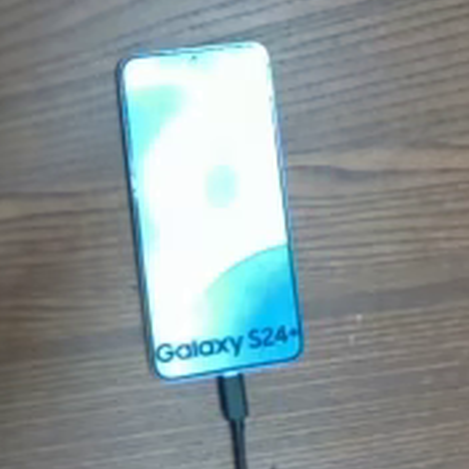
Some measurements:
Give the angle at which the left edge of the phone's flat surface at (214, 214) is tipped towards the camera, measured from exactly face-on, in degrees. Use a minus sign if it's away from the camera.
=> 9
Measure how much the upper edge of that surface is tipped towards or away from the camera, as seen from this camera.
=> Towards the camera by 4 degrees
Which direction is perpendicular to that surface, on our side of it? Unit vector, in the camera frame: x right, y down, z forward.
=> (0.18, 0.09, -0.98)
